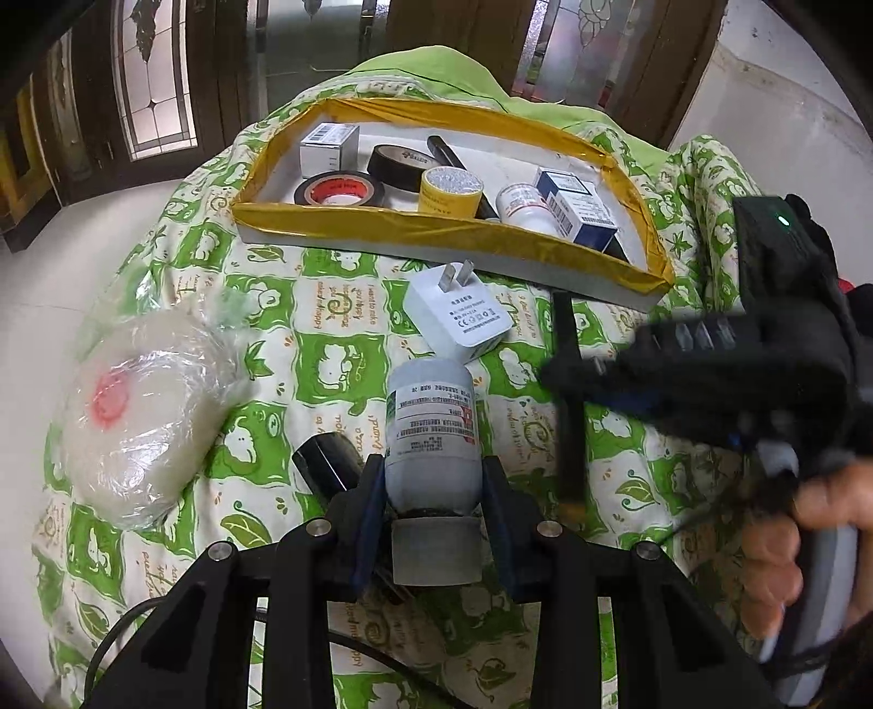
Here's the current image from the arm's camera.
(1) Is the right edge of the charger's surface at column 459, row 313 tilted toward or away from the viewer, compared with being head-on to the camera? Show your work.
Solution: Normal (right, down, forward): [0.30, -0.48, -0.83]
Result: away
